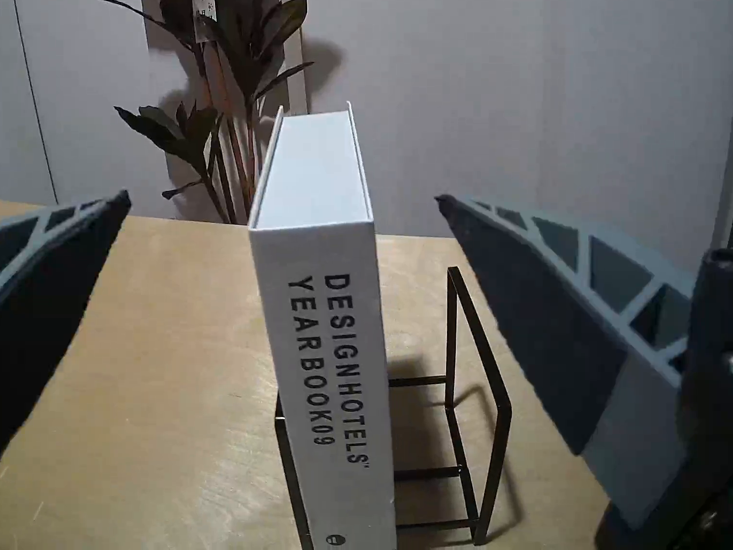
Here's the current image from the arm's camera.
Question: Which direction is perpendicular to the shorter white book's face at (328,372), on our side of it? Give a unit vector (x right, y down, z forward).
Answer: (0.03, 0.59, -0.81)

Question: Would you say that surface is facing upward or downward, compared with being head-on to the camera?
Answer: downward

